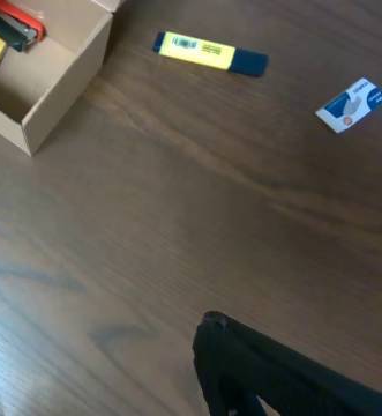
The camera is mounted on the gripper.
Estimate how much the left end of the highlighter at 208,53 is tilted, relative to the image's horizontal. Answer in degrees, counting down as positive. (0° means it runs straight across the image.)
-13
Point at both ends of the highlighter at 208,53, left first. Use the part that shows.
155,41 and 265,67
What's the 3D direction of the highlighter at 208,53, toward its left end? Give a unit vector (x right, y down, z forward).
(-0.92, -0.32, -0.22)
